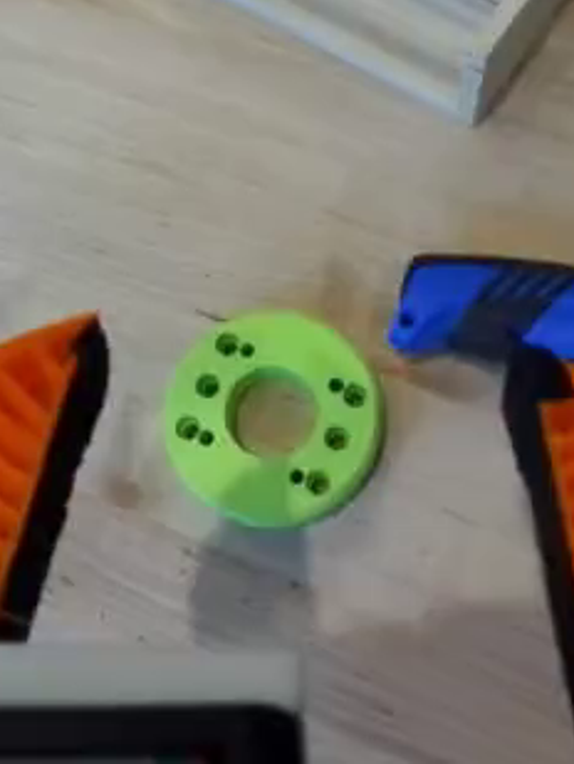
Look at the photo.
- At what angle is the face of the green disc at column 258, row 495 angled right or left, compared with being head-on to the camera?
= 7° left
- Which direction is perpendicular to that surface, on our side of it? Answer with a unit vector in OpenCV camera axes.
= [-0.09, -0.26, -0.96]
